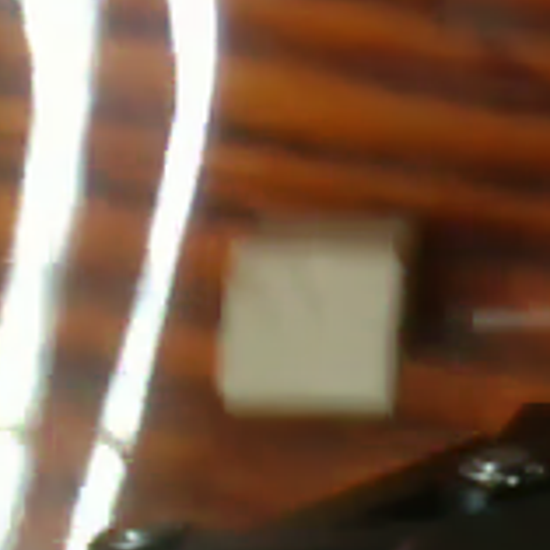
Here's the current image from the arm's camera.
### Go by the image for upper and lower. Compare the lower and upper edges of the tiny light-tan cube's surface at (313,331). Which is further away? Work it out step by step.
Normal (right, down, forward): (-0.32, 0.12, -0.94)
Result: The lower edge.

